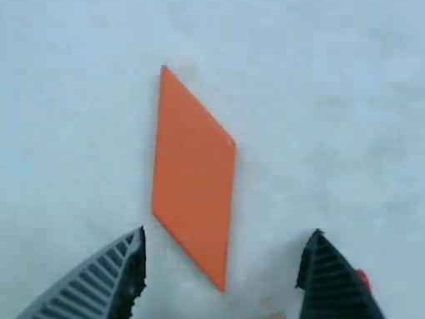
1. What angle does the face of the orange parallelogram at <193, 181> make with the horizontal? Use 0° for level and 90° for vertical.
0 degrees.
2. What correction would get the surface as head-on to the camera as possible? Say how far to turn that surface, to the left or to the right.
Turn it 7 degrees to the right.
